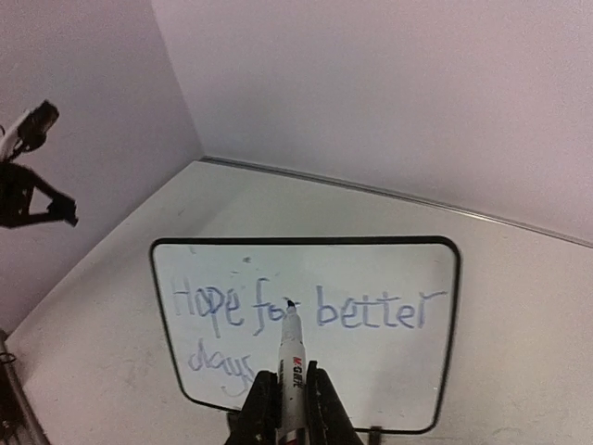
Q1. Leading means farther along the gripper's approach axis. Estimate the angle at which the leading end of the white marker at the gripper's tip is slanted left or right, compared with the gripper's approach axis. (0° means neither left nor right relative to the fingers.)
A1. 0 deg

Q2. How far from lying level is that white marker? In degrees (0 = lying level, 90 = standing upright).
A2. 28 deg

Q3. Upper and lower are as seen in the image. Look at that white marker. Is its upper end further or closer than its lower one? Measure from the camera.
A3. Further

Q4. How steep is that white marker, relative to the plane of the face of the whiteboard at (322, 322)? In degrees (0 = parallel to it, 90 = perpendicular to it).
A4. 75 deg

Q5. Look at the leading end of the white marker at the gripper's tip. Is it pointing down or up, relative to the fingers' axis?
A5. Down

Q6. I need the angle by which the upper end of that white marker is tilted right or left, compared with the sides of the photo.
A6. 0 deg

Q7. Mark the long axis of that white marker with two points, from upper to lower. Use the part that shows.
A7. (292, 300) and (293, 444)

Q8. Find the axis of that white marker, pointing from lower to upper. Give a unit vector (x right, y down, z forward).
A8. (-0.02, -0.21, 0.98)

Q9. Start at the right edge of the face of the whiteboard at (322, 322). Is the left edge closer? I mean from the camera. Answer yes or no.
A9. No

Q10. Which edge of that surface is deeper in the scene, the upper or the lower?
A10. The lower edge

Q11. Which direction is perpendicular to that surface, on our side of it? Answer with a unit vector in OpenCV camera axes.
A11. (-0.24, 0.19, -0.95)

